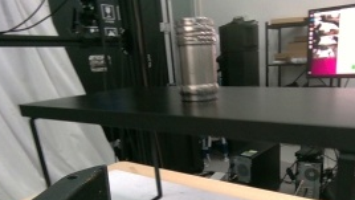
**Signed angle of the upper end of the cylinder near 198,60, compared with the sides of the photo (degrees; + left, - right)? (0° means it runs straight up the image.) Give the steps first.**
Ends: upper 195,17; lower 200,100
Result: 3

